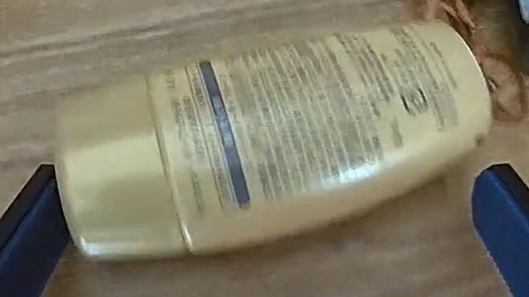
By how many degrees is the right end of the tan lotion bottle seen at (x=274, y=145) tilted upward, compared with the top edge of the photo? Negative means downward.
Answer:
15
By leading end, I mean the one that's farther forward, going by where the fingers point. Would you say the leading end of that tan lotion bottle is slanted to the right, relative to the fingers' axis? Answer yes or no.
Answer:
Yes.
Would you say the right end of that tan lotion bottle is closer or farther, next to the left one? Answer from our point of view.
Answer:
Farther.
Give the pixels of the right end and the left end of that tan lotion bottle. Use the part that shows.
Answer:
(x=485, y=80) and (x=60, y=196)
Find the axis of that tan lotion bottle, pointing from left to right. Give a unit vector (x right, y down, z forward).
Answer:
x=0.95, y=-0.26, z=0.15
